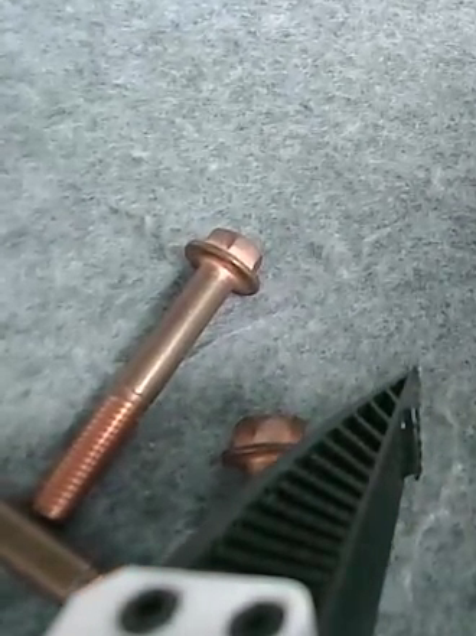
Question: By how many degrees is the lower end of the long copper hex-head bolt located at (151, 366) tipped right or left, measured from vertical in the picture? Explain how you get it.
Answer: Ends: lower (46, 517); upper (243, 236)
Result: Left by 35 degrees.

